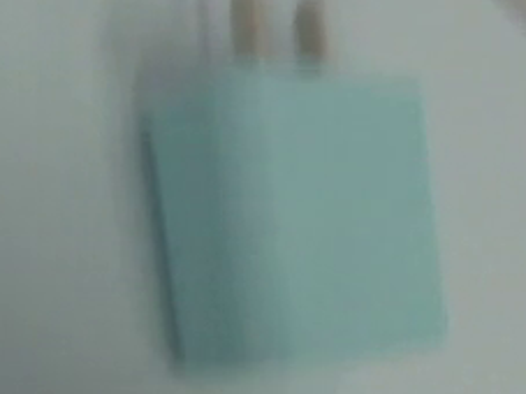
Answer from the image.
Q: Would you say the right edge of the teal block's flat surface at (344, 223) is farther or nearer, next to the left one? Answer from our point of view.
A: Farther.
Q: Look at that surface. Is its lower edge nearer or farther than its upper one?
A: Nearer.
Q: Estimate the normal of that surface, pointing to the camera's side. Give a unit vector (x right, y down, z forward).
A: (0.59, -0.18, -0.79)
